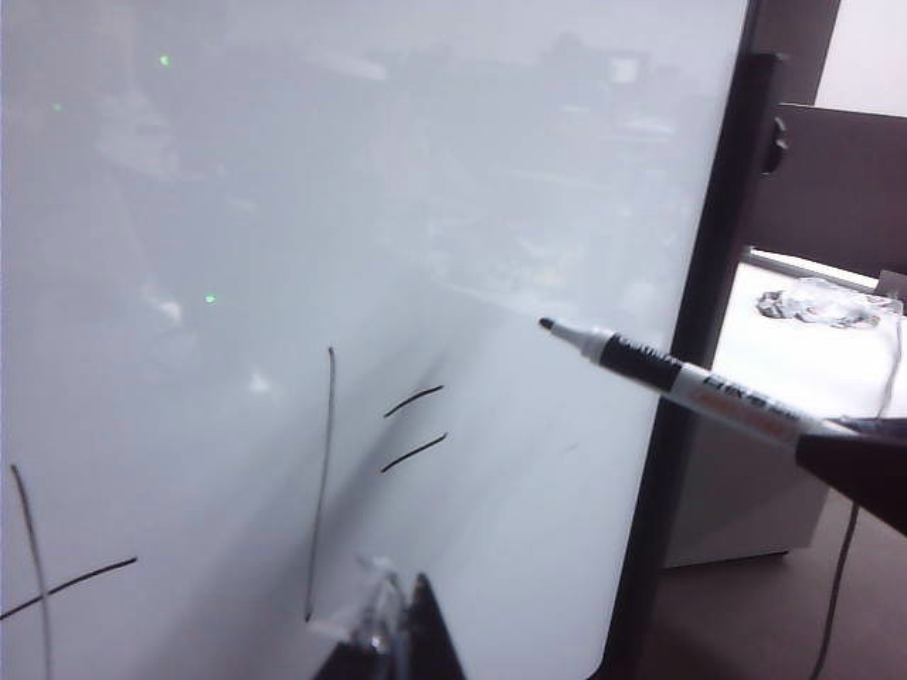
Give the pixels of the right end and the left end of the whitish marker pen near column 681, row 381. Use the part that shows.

column 846, row 452 and column 539, row 320

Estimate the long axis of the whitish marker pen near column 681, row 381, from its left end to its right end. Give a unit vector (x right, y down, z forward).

(0.79, 0.38, -0.47)

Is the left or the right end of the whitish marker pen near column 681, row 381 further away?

left

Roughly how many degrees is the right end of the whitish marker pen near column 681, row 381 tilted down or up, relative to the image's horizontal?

23° down

